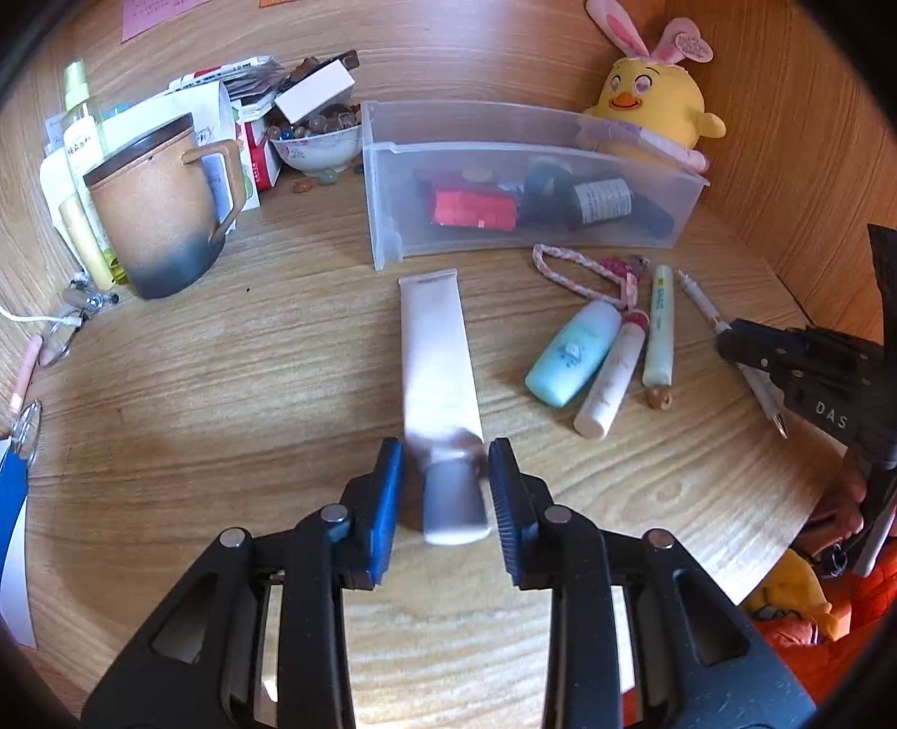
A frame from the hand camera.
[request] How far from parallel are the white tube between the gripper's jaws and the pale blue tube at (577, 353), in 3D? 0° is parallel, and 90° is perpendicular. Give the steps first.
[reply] Ends: upper (428, 272); lower (459, 544)
Axis, lower to upper (right, down, forward): [-0.11, -0.79, 0.61]
Other ends: upper (613, 306); lower (539, 399)
Other axis, lower to upper: [0.68, -0.59, 0.43]
Result: 49°
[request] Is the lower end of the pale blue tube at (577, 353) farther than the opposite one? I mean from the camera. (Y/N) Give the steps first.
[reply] Ends: lower (539, 399); upper (613, 306)
Axis, upper to lower (right, down, forward): [-0.68, 0.59, -0.43]
Result: N
